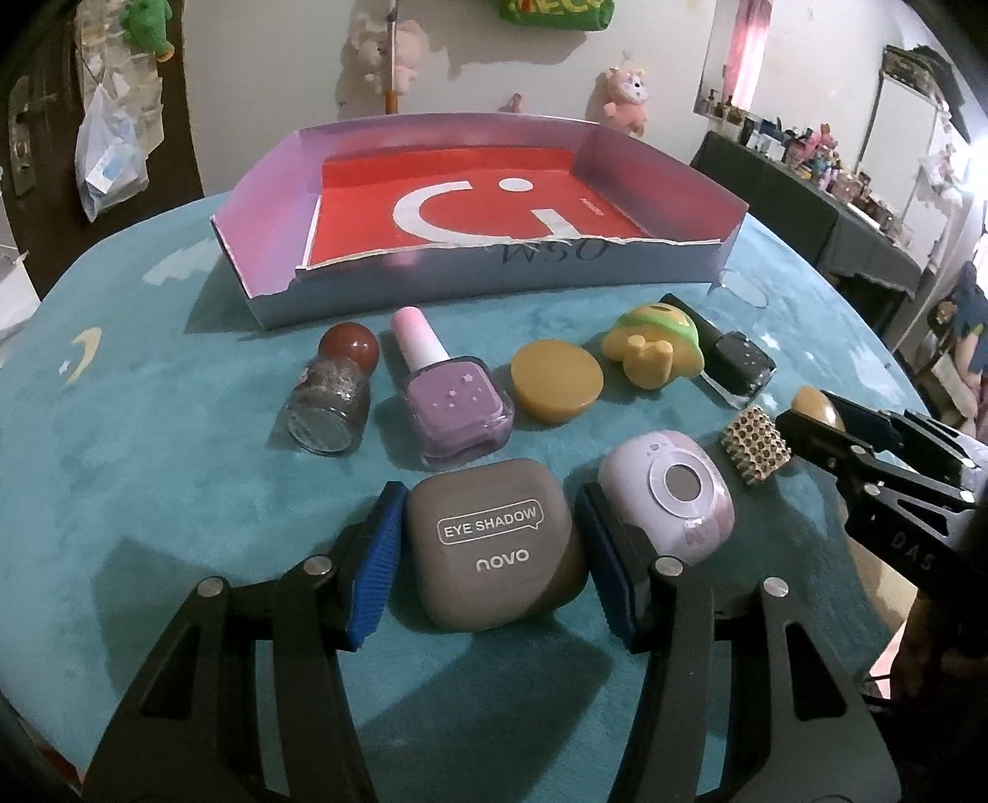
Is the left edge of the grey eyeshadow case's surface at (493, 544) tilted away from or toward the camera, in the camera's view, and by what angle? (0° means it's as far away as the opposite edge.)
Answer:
2 degrees toward.
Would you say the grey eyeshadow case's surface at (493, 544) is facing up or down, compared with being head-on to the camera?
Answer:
Up.
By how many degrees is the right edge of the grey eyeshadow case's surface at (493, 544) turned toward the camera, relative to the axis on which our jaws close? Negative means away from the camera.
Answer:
-1
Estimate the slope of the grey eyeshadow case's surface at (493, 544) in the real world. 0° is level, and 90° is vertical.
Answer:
8 degrees.
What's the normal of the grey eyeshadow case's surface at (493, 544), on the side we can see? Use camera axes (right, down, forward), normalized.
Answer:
x=0.04, y=-0.51, z=-0.86
